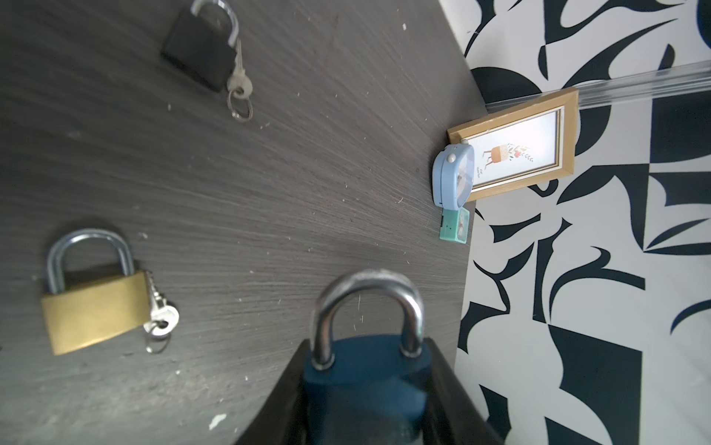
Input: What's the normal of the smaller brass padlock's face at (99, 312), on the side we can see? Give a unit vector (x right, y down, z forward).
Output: x=0.72, y=0.10, z=-0.68
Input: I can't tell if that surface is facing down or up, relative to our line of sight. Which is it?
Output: Down
